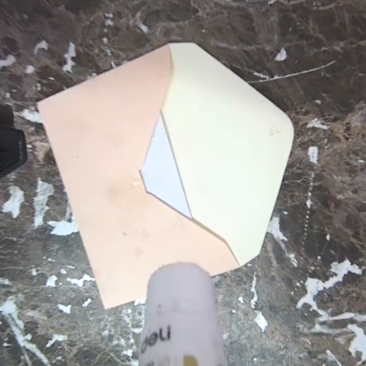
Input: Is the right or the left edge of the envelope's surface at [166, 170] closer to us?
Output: The right edge
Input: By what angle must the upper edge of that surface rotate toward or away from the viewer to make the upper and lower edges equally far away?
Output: Turn it 6° away from the viewer
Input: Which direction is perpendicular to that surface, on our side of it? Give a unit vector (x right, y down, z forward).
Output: x=-0.14, y=0.14, z=-0.98
